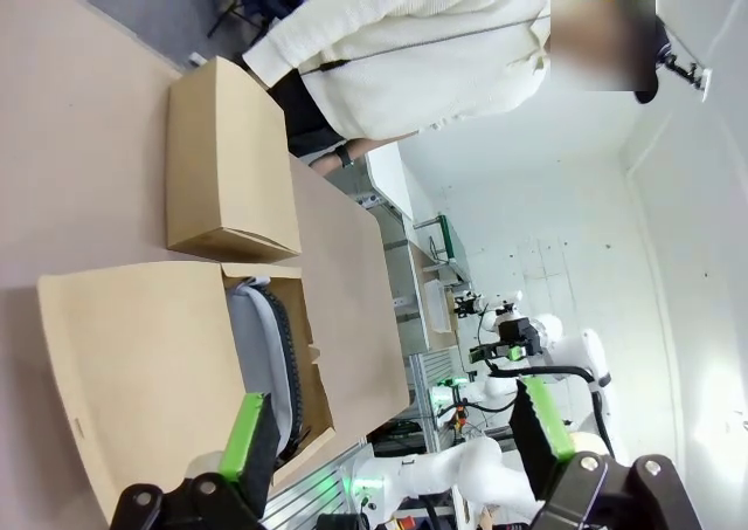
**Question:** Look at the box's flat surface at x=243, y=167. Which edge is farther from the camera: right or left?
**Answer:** The right edge

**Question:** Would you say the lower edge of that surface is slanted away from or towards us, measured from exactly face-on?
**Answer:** Towards us

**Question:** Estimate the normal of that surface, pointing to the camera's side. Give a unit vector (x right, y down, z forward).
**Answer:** x=0.93, y=-0.22, z=-0.30

